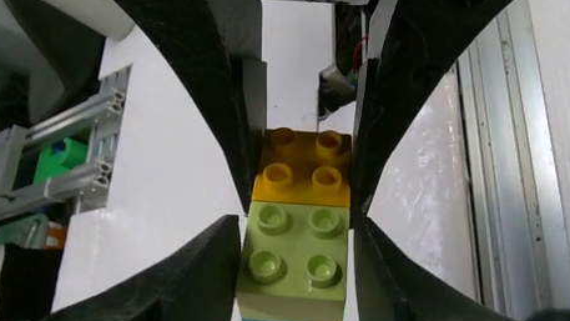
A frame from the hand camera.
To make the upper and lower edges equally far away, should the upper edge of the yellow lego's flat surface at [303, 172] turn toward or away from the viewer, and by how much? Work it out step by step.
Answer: Normal (right, down, forward): [-0.04, -0.63, -0.78]
Result: Turn it toward the viewer by 38 degrees
